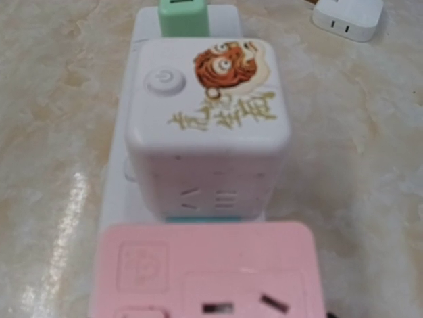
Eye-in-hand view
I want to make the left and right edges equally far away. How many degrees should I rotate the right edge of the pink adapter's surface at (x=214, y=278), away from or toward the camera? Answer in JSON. {"turn": "toward", "degrees": 2}
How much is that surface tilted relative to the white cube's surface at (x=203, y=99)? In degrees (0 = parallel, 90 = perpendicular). 0 degrees.
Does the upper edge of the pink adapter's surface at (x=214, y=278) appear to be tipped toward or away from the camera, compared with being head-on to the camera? Away.
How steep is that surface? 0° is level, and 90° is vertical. 2 degrees.
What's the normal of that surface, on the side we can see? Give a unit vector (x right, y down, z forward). (0.02, -0.55, -0.84)
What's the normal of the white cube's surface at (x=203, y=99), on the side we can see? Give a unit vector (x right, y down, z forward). (0.02, -0.54, -0.84)
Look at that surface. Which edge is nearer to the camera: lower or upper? Lower.
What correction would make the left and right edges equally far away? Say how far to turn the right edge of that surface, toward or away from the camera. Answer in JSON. {"turn": "none", "degrees": 0}
